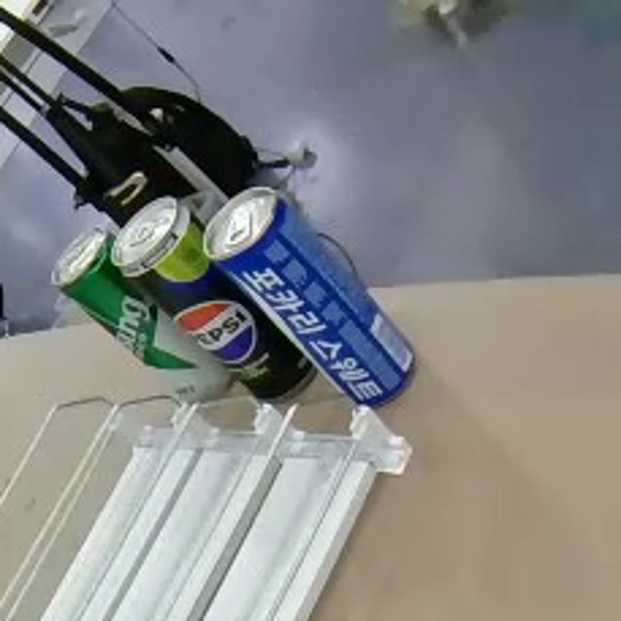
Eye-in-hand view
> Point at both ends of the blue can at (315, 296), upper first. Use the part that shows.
(226, 205) and (400, 392)
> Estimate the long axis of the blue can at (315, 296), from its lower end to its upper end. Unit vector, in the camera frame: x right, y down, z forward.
x=-0.61, y=-0.65, z=-0.46
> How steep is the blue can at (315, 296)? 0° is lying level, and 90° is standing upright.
85 degrees
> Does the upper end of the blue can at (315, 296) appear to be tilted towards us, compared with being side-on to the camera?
yes
